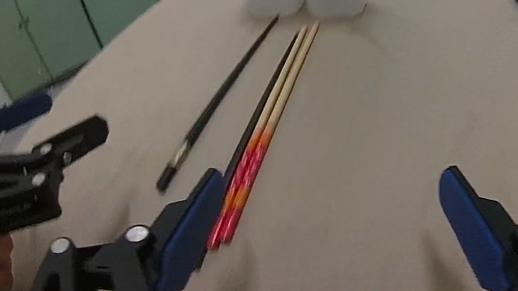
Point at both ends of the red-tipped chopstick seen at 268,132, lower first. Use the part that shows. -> 223,243 and 317,22
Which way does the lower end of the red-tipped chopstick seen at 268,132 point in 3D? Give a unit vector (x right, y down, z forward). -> x=-0.33, y=0.74, z=-0.58
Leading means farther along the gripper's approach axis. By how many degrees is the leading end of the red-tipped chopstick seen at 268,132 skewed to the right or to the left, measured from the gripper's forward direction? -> To the right by 10°.
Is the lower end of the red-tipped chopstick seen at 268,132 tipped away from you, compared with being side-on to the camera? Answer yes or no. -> No.
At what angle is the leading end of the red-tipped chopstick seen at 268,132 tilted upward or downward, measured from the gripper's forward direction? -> Upward by 24°.
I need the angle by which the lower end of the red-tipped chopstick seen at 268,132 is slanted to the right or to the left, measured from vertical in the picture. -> To the left by 23°.
